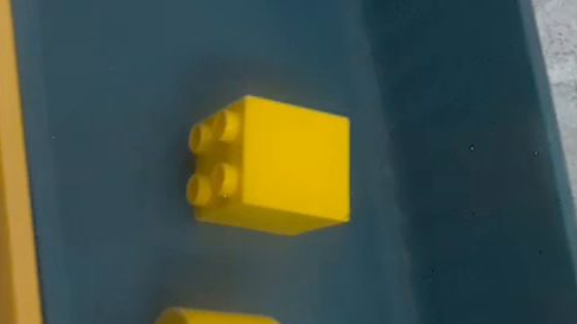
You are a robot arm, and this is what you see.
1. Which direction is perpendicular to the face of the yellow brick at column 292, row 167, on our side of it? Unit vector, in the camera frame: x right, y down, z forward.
(0.54, -0.22, -0.81)
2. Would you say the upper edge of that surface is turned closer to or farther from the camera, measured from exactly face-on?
farther from the camera
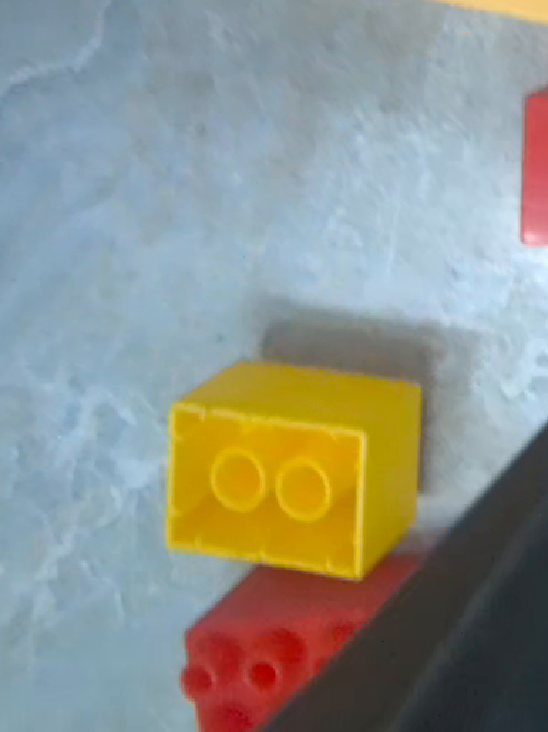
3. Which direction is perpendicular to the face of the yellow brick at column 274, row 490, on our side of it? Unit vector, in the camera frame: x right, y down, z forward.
(-0.63, 0.34, -0.70)
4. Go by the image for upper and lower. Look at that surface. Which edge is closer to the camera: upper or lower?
the upper edge
